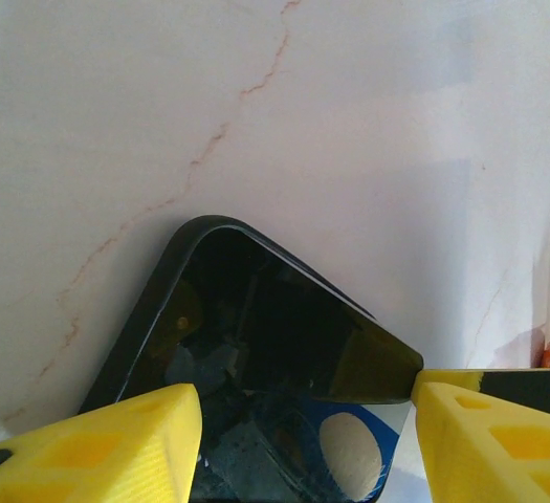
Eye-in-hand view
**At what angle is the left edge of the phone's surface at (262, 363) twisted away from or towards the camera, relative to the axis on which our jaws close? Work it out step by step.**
Normal (right, down, forward): x=0.66, y=0.05, z=-0.75
Line between the fingertips: x=1.00, y=-0.02, z=-0.08
Result: 46° towards

